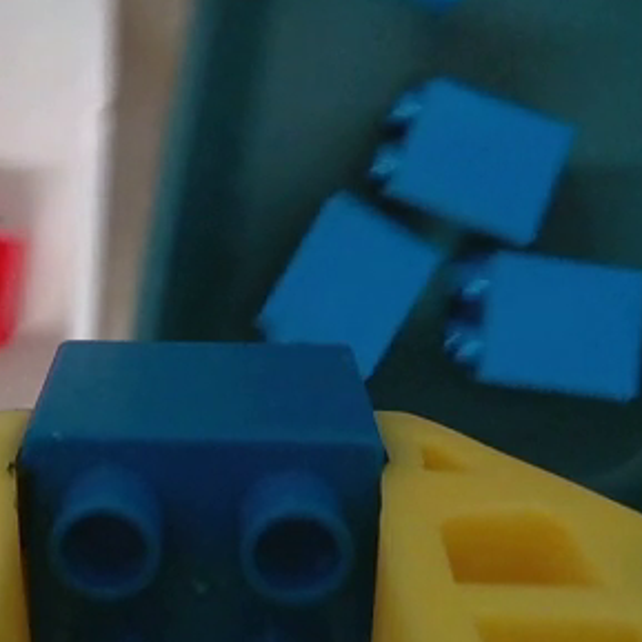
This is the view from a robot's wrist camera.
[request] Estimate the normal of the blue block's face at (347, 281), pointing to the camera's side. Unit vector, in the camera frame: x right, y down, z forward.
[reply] [0.06, 0.11, -0.99]
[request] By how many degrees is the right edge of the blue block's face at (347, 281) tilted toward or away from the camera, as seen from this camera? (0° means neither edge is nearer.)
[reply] away from the camera by 5 degrees
